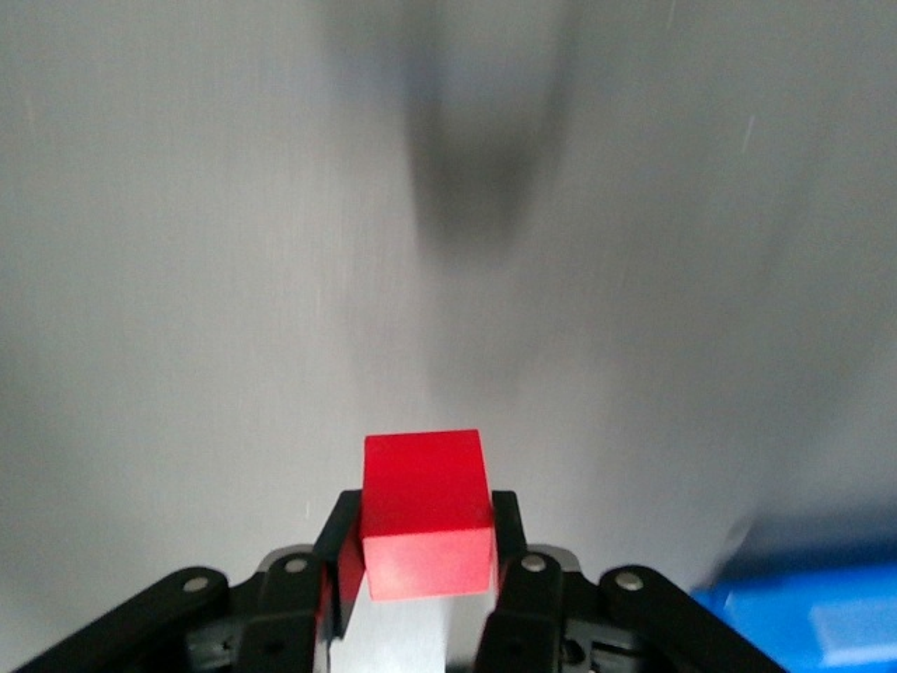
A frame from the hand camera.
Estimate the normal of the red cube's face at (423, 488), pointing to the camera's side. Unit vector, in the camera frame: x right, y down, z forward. [0.00, -0.76, -0.65]
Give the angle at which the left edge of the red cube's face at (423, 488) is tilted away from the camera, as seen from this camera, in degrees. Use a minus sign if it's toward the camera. 2
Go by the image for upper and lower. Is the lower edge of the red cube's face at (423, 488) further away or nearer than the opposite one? Nearer.
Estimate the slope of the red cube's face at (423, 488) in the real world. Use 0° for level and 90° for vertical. 88 degrees.
